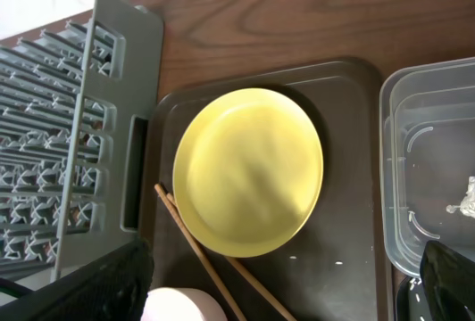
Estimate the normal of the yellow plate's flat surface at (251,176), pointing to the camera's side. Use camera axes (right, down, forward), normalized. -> x=-0.51, y=-0.16, z=-0.84
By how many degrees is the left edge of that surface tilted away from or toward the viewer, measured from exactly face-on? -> 28° away
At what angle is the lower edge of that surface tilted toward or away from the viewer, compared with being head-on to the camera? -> 7° toward
